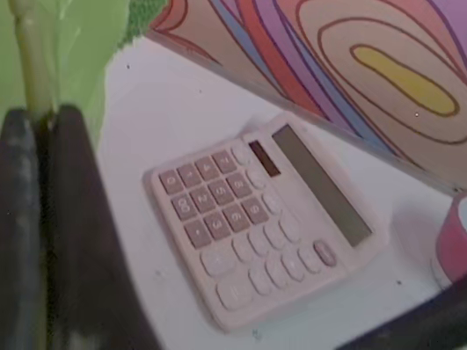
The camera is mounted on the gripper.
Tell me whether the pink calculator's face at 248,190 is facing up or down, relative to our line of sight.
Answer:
up
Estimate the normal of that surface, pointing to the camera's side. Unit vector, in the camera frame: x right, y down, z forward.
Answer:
x=0.10, y=-0.60, z=-0.80
